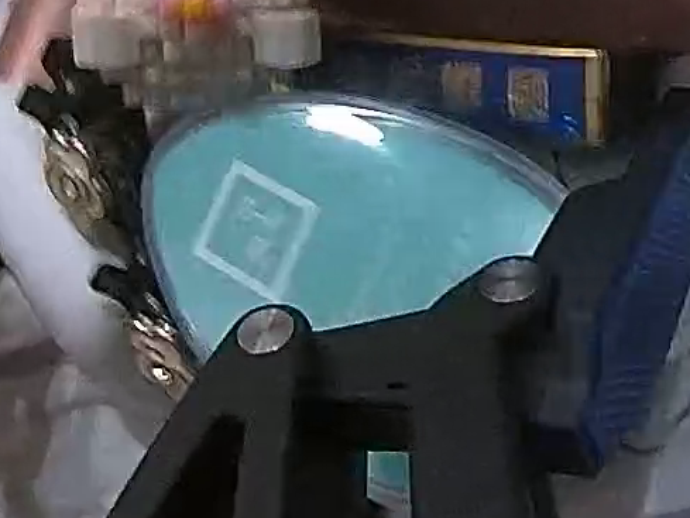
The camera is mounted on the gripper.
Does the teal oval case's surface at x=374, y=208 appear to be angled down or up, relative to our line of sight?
up
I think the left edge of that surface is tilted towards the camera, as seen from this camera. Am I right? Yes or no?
no
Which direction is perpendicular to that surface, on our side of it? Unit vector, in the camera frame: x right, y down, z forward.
[-0.66, -0.27, -0.70]
